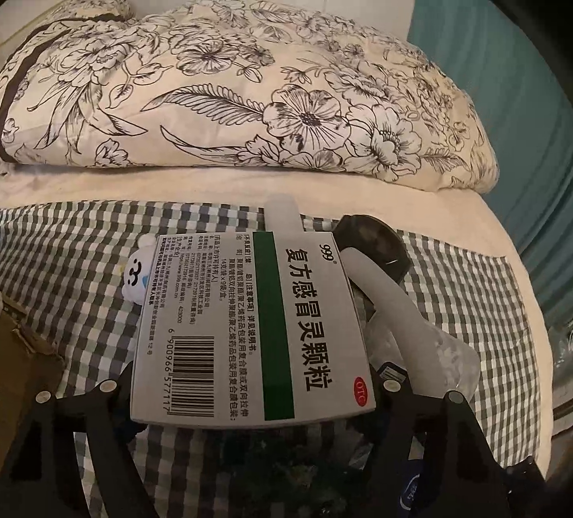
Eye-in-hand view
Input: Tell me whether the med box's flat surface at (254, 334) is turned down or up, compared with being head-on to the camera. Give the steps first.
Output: Normal (right, down, forward): [0.15, -0.61, -0.78]
Result: Up.
